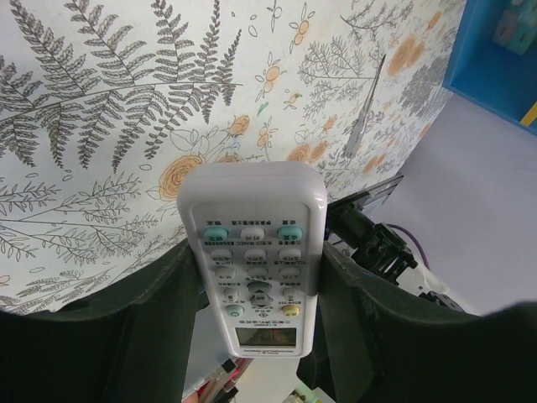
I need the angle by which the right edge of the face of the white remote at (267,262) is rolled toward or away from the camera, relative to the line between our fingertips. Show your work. Normal (right, down, forward): [-0.02, 0.69, -0.72]
Line between the fingertips: [1.00, 0.00, 0.02]
Result: Toward by 2 deg.
